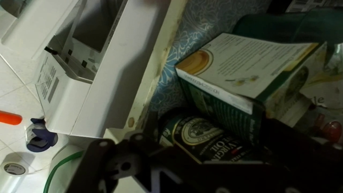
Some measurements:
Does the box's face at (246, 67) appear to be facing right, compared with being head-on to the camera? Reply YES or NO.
NO
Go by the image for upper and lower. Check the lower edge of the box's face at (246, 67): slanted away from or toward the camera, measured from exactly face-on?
toward the camera
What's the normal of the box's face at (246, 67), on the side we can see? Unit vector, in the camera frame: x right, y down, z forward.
[-0.33, -0.72, -0.62]
